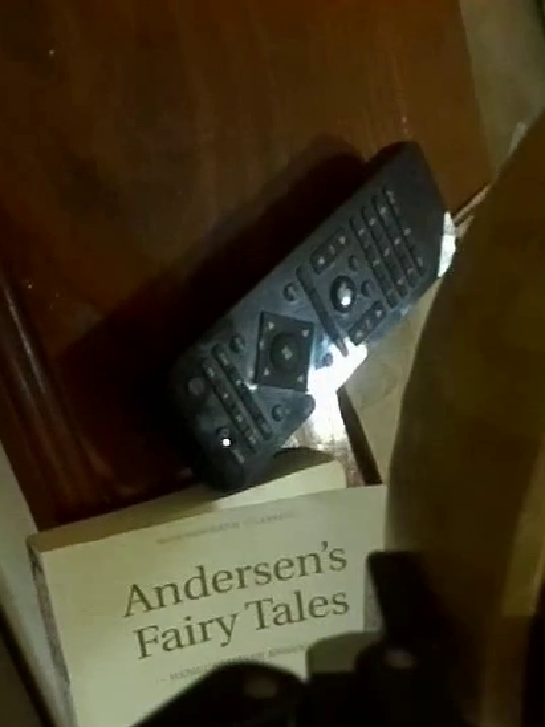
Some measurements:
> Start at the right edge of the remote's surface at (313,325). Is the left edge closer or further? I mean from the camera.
Closer
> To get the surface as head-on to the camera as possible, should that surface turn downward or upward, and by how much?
Turn it down by 5 degrees
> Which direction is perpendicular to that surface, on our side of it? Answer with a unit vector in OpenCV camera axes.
x=0.65, y=-0.04, z=-0.76
